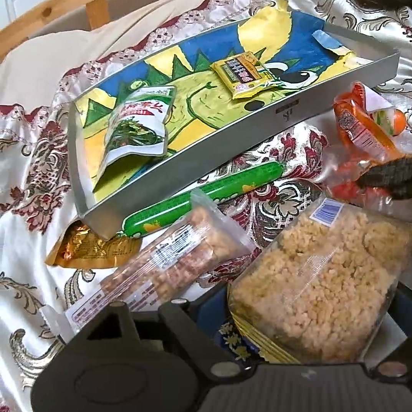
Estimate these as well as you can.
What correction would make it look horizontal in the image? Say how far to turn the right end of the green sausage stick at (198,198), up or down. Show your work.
Ends: right (283,166); left (116,234)
Result: turn it down by 22 degrees
